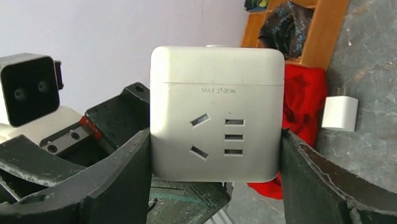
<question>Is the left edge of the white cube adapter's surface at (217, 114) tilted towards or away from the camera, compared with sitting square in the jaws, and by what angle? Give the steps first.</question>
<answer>Normal (right, down, forward): [-0.04, 0.12, -0.99]
Line between the fingertips: [1.00, 0.00, -0.07]
Result: 2° towards</answer>
